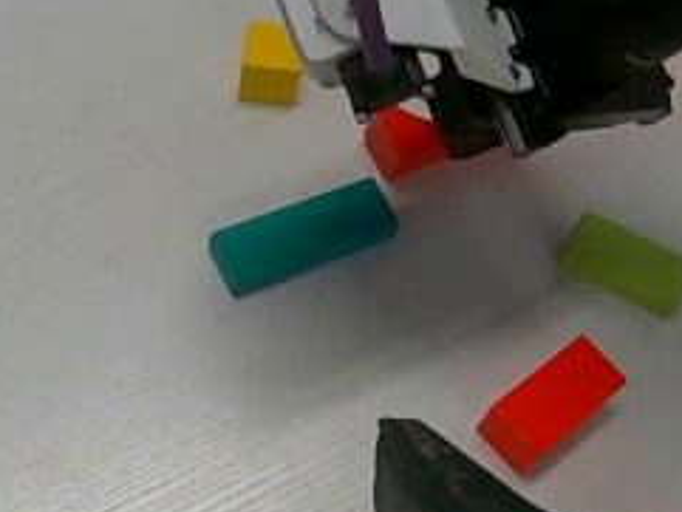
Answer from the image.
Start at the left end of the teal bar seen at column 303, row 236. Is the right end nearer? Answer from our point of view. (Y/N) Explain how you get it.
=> Ends: right column 392, row 204; left column 216, row 268
Axis, left to right (right, down, forward): x=0.88, y=-0.32, z=0.35
Result: N
